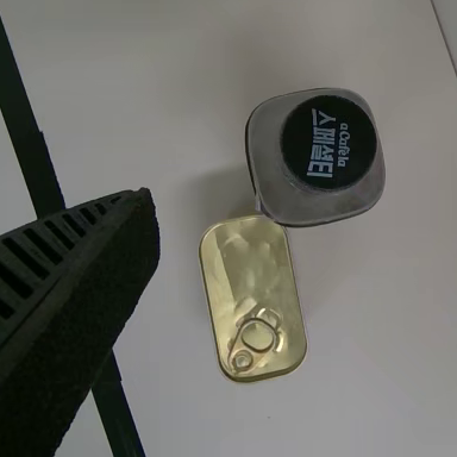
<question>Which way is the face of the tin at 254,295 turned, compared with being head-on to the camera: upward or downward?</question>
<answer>Down</answer>
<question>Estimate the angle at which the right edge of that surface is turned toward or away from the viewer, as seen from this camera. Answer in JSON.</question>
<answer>{"direction": "toward", "degrees": 2}</answer>
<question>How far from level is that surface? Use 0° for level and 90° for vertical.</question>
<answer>3 degrees</answer>
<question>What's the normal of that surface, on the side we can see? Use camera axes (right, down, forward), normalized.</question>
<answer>(-0.10, 0.08, -0.99)</answer>
